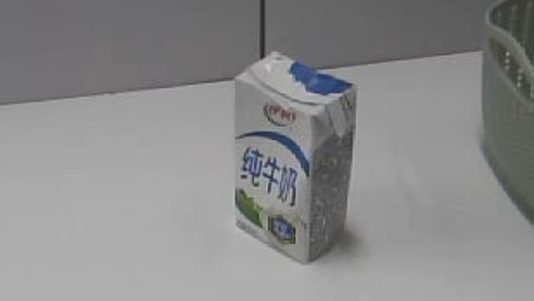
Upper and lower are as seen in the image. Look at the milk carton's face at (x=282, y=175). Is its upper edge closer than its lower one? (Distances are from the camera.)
yes
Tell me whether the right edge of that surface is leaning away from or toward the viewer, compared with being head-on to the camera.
toward the viewer
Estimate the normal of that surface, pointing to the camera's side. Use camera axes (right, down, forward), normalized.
(-0.70, 0.37, -0.61)
